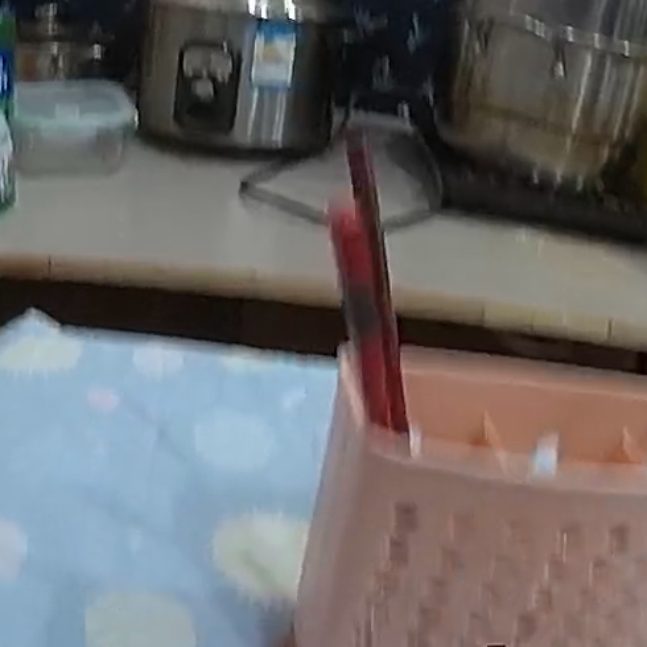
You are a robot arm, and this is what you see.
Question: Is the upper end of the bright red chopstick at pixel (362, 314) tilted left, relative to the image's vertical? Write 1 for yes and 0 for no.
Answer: 1

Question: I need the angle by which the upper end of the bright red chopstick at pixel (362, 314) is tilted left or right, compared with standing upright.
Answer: 16 degrees left

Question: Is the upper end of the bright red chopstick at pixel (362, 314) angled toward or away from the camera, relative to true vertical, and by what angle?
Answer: 15 degrees toward

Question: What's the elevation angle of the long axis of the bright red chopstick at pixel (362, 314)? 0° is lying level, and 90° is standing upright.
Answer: 68 degrees

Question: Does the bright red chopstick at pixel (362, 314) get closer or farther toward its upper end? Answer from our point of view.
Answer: Closer

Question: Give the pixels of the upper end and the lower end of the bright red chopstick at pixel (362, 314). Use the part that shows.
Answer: (342, 198) and (380, 429)

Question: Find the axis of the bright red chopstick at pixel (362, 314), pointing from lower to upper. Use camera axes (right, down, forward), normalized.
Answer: [-0.15, -0.75, -0.64]

